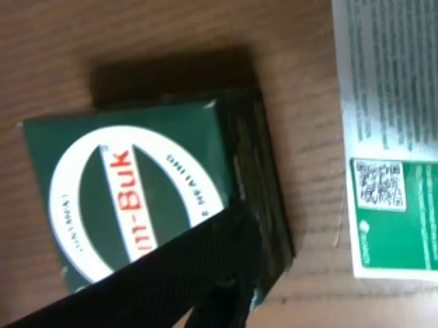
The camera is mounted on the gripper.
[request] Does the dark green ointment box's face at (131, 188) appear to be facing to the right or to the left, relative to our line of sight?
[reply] left
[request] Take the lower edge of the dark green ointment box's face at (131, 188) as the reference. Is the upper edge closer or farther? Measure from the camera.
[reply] closer
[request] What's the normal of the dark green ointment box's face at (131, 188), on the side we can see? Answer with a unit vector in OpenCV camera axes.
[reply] [-0.53, 0.33, -0.78]
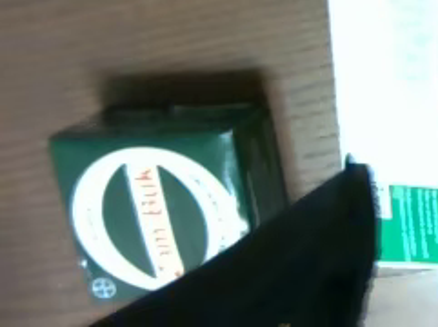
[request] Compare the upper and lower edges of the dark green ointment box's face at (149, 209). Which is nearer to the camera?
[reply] upper
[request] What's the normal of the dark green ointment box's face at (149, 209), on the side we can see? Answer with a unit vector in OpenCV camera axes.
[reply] [-0.47, 0.46, -0.75]
